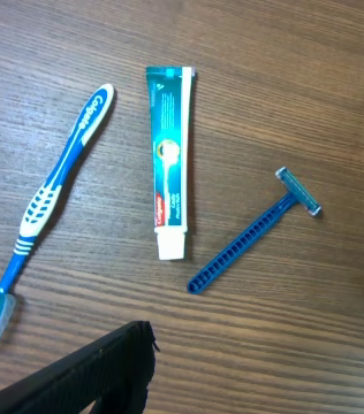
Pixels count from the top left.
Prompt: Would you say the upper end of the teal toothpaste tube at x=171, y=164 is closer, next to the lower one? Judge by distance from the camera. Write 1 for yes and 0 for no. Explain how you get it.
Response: Ends: upper x=171, y=64; lower x=170, y=258
Axis, lower to upper (right, down, forward): [0.00, -0.98, 0.20]
Result: 0

